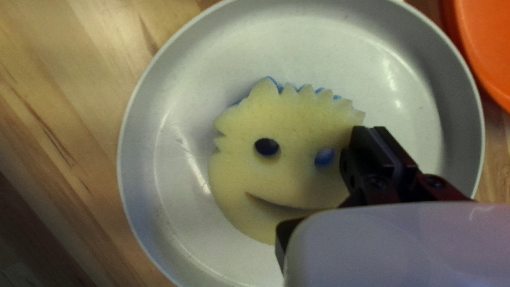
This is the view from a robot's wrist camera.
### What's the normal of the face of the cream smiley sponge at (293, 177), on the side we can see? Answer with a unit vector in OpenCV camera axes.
(-0.06, 0.30, -0.95)

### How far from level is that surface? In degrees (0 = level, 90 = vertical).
7°

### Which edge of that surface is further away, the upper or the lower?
the lower edge

